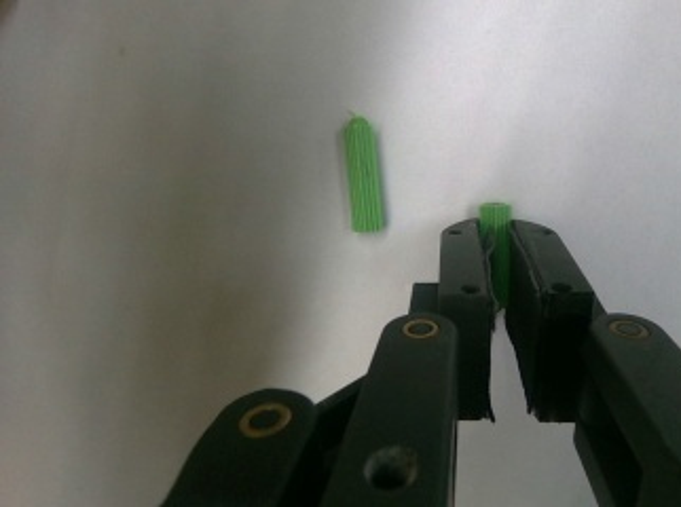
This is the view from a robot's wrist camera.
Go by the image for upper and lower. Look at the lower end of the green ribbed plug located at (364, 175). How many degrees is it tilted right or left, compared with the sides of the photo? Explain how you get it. Ends: lower (369, 231); upper (358, 117)
Result: right by 5°
